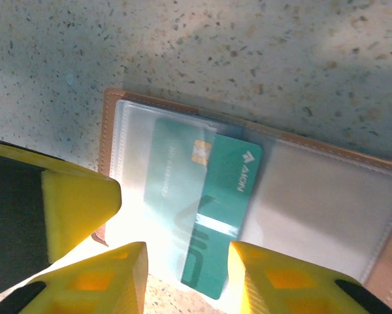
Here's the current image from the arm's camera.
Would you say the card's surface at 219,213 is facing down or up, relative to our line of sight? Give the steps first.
Normal (right, down, forward): (-0.34, 0.21, -0.92)
Result: Down.
